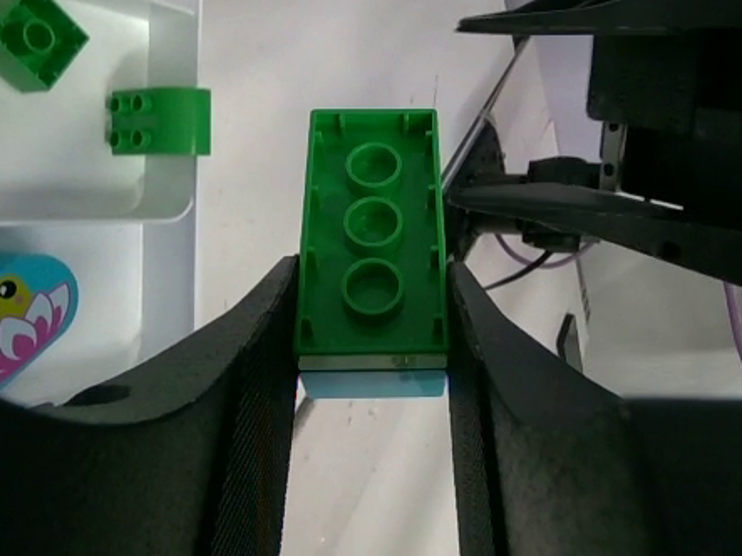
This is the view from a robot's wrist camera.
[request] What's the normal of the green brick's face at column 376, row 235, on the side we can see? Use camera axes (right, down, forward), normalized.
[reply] (0.02, -0.50, -0.87)
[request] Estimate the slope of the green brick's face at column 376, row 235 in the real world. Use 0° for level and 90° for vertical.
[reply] 65 degrees
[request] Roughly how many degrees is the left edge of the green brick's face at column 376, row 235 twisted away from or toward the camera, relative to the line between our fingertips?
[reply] toward by 4 degrees
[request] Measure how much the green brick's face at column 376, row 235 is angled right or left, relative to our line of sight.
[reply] right by 2 degrees
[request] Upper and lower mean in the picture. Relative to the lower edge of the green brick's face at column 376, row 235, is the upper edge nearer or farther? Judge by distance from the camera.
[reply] farther
